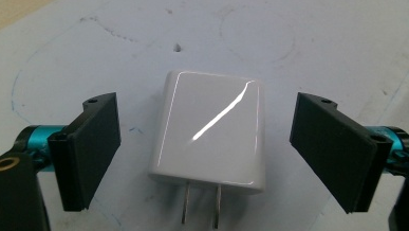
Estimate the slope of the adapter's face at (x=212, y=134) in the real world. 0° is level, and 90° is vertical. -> 1 degree
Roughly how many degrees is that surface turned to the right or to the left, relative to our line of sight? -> To the right by 7 degrees
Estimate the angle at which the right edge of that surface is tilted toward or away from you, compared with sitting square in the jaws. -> 0 degrees
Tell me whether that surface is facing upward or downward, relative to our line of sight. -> Upward
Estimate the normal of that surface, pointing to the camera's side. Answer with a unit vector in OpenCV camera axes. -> (0.08, -0.38, -0.92)
